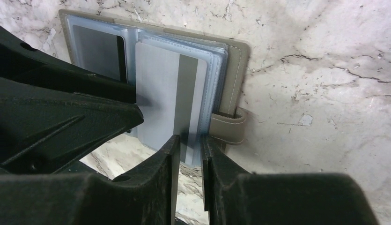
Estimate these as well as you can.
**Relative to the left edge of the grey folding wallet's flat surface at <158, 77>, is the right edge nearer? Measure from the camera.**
Yes

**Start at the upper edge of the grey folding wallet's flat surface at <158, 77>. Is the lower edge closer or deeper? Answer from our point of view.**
Deeper

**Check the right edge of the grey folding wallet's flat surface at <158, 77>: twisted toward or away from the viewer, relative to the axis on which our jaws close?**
Toward the viewer

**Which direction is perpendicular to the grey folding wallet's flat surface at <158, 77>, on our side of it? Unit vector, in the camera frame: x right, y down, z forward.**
x=-0.49, y=0.38, z=-0.79

